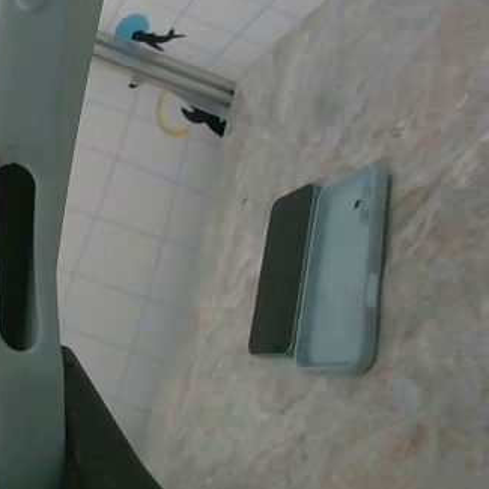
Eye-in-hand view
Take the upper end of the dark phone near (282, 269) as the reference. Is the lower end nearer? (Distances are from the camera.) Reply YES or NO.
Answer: YES
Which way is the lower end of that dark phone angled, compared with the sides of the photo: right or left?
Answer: left
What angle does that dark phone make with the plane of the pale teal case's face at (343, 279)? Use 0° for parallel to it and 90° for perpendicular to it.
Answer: 1 deg
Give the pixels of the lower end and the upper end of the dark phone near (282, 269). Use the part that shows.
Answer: (266, 358) and (298, 183)
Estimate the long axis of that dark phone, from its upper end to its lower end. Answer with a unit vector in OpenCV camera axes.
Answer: (-0.20, 0.94, -0.28)
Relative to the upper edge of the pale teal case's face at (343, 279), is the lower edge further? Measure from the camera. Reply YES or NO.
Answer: NO
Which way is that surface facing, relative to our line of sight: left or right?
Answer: left
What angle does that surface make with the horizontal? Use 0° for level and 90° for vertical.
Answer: 1 deg
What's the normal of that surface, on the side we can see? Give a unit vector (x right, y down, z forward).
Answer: (-0.87, -0.31, -0.37)
